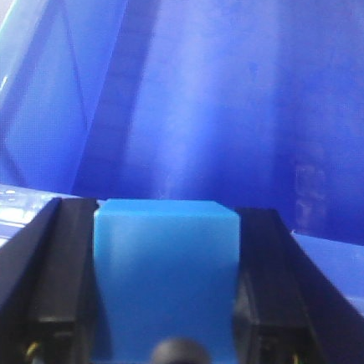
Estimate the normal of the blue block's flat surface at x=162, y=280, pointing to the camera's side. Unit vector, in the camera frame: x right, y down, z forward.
(0.09, 0.10, -0.99)
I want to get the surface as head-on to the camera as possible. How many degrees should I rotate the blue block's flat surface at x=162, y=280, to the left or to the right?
Turn it 3 degrees to the left.
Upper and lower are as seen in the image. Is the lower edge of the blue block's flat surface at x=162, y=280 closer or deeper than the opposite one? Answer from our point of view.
Deeper.
